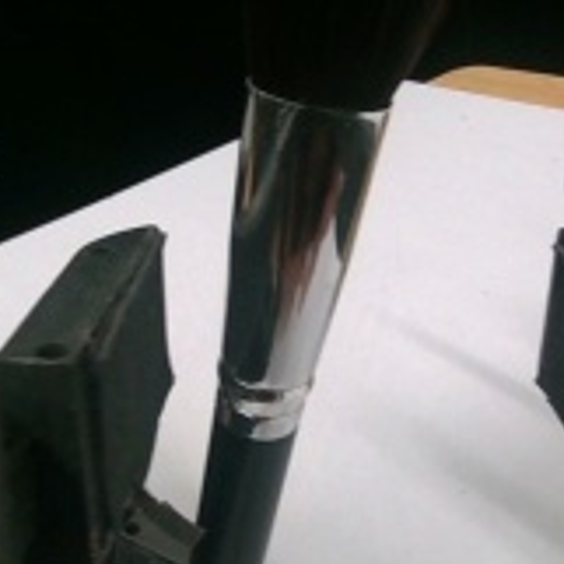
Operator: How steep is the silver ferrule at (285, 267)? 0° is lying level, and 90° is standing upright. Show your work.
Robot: Ends: lower (256, 437); upper (314, 98)
Axis, upper to lower (right, down, forward): [-0.14, 0.82, 0.56]
Up: [-0.20, -0.84, -0.50]
Result: 70°.
